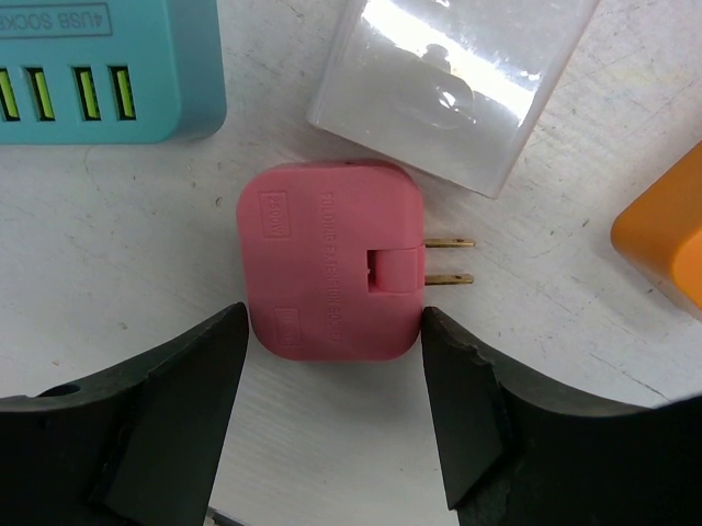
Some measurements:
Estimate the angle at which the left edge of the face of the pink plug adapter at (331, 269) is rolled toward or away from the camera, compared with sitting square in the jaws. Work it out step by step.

Normal (right, down, forward): x=-0.05, y=0.33, z=-0.94
Line between the fingertips: x=1.00, y=0.01, z=0.00
Result: 3 degrees away from the camera

